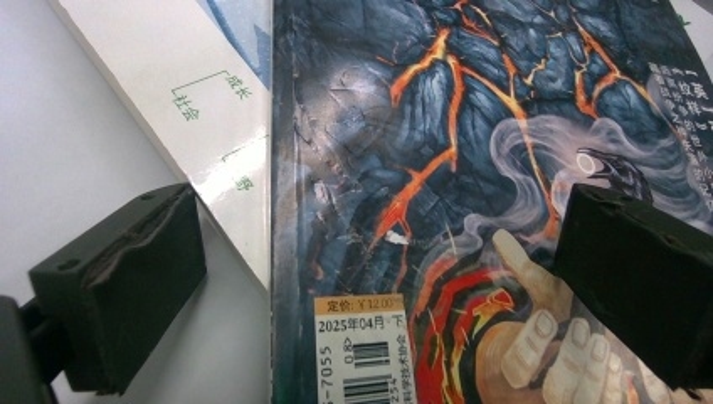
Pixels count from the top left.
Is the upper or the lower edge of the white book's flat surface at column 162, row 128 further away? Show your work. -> Normal (right, down, forward): (0.22, -0.35, -0.91)
Result: The upper edge
